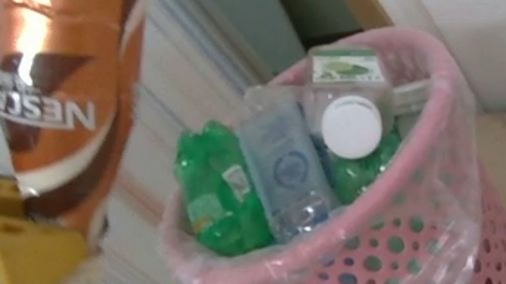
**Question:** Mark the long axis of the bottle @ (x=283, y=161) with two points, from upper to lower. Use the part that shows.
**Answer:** (x=258, y=86) and (x=307, y=235)

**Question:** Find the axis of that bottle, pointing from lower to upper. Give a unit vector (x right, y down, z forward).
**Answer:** x=-0.24, y=-0.83, z=0.51

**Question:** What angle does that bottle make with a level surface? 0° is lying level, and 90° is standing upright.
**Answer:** 30 degrees

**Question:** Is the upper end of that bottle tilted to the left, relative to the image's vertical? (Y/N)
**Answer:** Y

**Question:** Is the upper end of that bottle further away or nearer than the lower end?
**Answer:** further away

